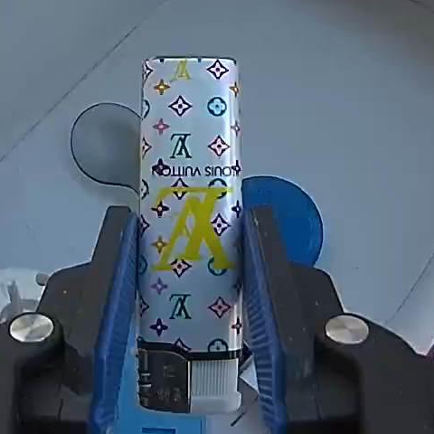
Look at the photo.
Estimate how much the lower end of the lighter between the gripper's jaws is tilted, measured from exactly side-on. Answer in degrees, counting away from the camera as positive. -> -3
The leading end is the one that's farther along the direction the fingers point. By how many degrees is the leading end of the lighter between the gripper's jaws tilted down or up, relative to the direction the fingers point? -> up by 56 degrees
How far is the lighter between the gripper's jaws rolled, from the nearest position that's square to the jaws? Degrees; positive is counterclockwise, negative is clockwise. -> -1
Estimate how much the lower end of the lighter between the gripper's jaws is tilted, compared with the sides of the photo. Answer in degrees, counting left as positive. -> 1
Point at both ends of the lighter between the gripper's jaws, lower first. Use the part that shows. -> x=186, y=413 and x=193, y=57
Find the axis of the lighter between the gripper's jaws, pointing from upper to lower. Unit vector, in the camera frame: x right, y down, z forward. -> (-0.01, 1.00, -0.08)
